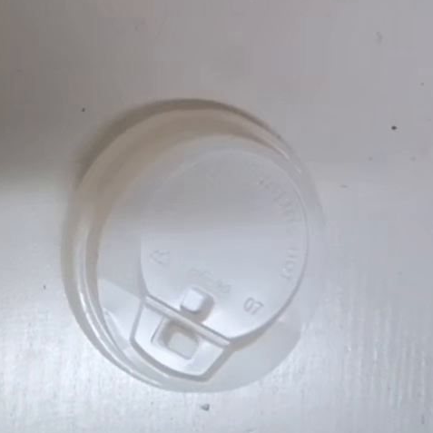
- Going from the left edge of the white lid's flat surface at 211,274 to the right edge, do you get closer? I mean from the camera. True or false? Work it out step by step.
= Normal (right, down, forward): (0.36, 0.07, -0.93)
Result: False.
